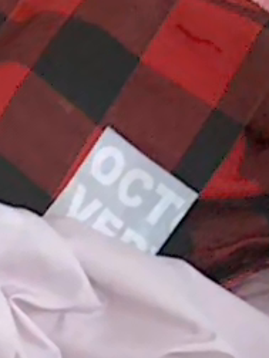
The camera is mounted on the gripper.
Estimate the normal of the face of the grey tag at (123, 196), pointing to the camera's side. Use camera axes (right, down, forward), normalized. (0.32, -0.16, -0.93)
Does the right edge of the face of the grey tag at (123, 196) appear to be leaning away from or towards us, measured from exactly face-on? away
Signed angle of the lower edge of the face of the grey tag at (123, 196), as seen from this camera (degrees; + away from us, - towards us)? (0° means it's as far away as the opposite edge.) -9
